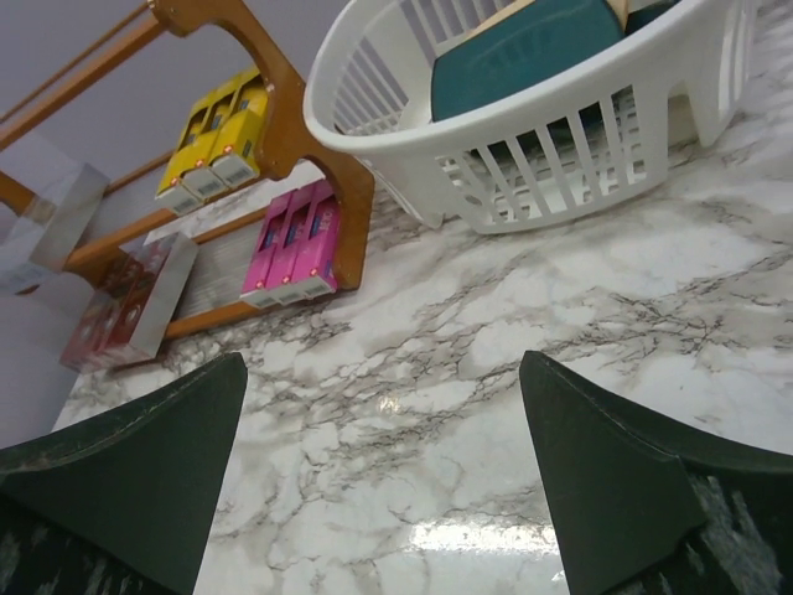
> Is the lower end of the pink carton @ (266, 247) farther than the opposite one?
no
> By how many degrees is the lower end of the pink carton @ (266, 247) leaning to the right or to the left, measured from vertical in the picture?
18 degrees left
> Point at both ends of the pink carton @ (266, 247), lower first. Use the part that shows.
(247, 305) and (285, 189)
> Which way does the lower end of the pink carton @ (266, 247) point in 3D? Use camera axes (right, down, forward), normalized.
x=-0.08, y=0.80, z=-0.60
